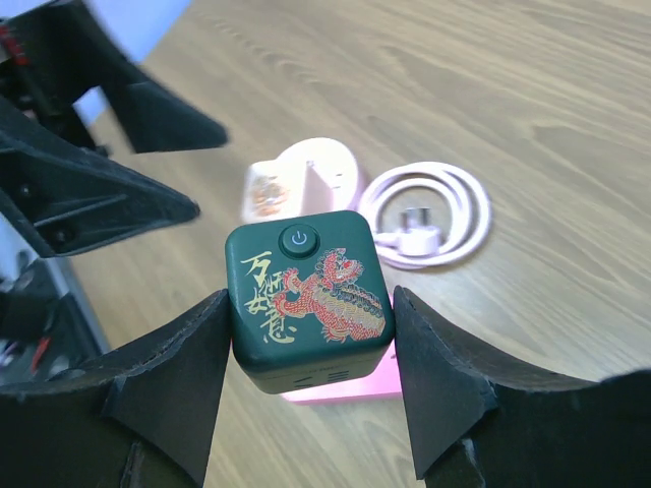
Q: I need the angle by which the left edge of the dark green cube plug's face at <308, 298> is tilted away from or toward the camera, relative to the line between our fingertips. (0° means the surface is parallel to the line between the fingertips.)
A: toward the camera by 3 degrees
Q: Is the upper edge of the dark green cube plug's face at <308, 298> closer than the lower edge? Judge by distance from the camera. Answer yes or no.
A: no
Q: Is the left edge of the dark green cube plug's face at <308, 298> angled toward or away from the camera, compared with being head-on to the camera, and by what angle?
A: 0 degrees
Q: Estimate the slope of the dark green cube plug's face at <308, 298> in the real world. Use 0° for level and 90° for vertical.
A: 28 degrees
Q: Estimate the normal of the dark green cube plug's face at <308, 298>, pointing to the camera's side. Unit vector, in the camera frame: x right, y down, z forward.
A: (0.04, -0.47, -0.88)
